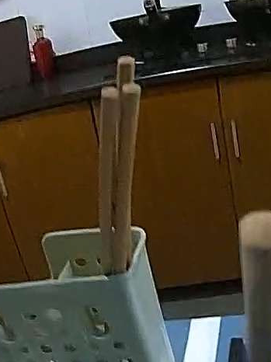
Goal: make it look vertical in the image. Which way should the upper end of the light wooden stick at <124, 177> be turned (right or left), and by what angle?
turn it 3 degrees left

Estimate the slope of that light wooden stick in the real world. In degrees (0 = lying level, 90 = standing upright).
62 degrees

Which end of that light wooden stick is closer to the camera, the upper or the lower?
the upper end

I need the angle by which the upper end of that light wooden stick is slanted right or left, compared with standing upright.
13 degrees right

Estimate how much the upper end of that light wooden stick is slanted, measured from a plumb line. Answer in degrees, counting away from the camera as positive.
-26

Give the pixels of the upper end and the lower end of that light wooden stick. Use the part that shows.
<132, 81> and <120, 272>

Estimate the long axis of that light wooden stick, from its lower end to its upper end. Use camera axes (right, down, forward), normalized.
x=0.06, y=-0.74, z=-0.67

